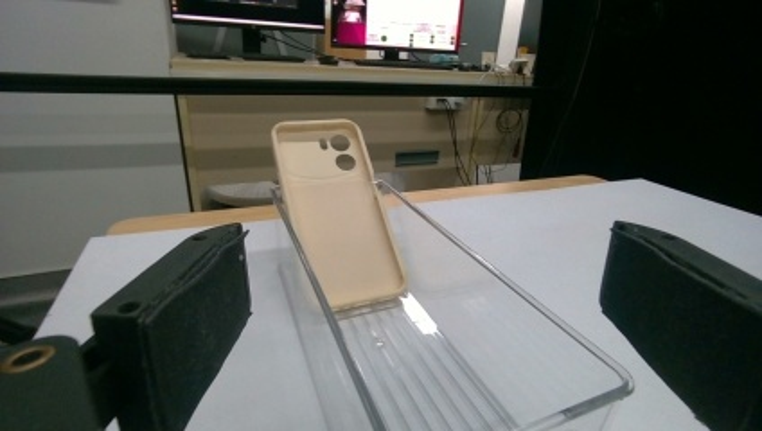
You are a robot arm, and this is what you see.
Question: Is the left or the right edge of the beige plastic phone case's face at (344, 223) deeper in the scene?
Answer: The right edge.

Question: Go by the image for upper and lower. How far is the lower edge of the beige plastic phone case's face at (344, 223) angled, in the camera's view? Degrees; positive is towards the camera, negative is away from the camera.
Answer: 26

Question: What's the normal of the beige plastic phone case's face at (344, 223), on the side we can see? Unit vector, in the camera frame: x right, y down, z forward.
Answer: (0.22, -0.45, -0.86)

